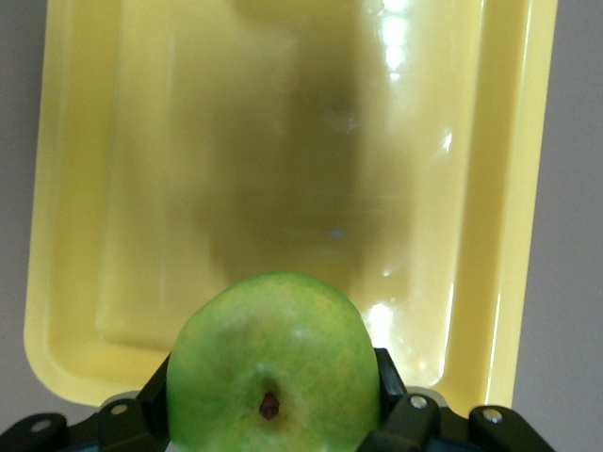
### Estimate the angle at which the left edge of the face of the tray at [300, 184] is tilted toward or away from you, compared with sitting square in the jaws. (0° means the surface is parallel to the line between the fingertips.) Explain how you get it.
Normal (right, down, forward): [-0.11, 0.01, -0.99]
Line between the fingertips: [1.00, -0.01, 0.00]
Result: 7 degrees away

